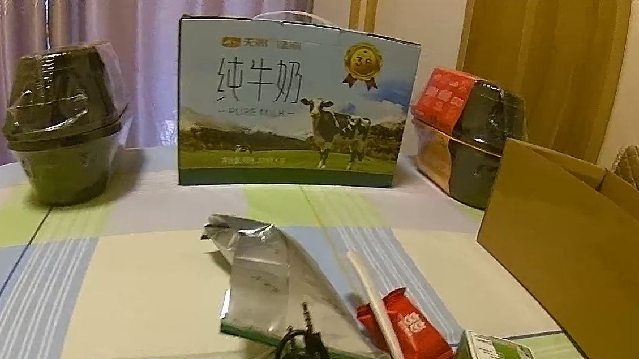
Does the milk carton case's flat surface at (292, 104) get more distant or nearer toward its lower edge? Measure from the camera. more distant
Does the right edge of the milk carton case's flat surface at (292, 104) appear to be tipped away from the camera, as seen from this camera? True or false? true
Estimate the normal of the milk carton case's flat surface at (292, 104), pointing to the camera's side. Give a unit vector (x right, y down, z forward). x=0.31, y=0.36, z=-0.88
